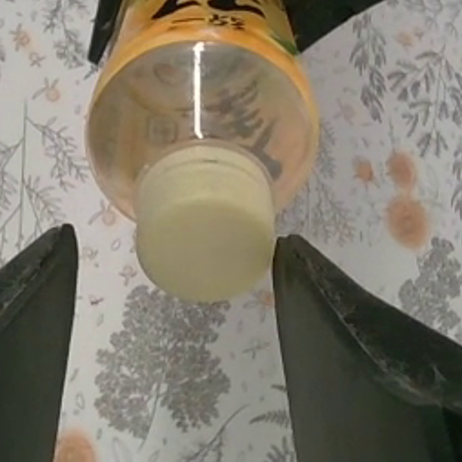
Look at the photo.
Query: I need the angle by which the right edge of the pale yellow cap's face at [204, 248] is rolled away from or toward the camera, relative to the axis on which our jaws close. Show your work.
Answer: Normal (right, down, forward): (0.06, 0.55, -0.83)
Line between the fingertips: (1.00, 0.00, 0.07)
Result: 1 deg away from the camera
